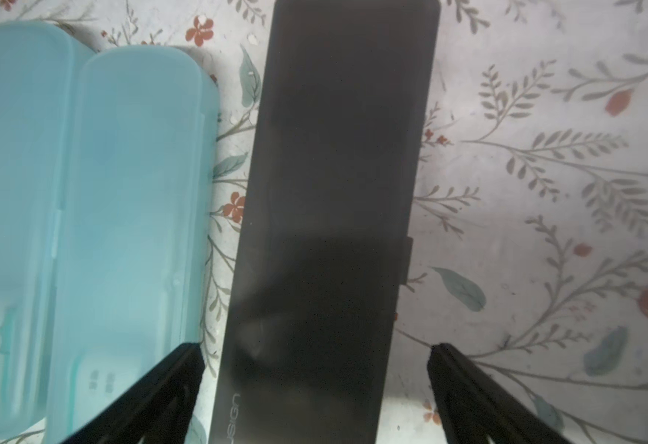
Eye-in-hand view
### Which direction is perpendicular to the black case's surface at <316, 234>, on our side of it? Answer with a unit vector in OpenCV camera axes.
[-0.10, -0.01, -0.99]

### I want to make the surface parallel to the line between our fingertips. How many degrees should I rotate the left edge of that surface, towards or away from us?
turn it 8 deg towards us

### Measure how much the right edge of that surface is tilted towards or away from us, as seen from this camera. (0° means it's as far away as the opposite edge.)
7 deg towards

